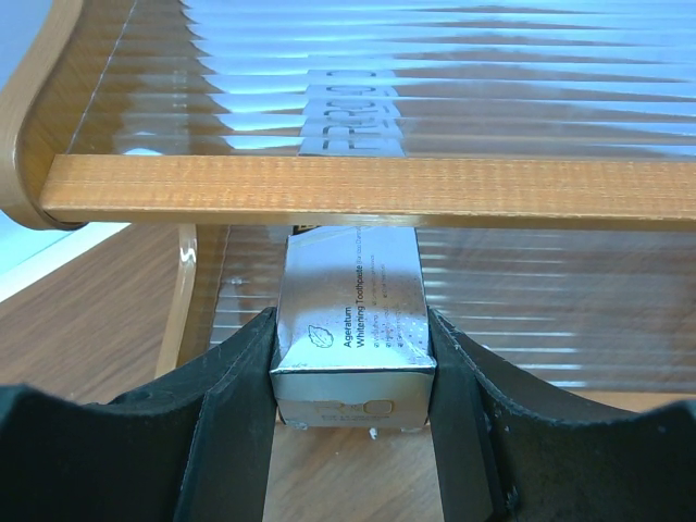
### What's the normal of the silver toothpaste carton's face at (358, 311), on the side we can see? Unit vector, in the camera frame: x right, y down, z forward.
(-0.02, -0.57, -0.82)

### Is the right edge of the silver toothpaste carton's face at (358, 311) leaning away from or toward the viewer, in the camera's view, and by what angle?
0 degrees.

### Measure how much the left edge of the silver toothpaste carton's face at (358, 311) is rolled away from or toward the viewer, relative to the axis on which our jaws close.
0 degrees.

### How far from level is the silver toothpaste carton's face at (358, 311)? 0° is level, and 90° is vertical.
7 degrees.

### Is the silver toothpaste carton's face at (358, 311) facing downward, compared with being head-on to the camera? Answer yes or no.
No.

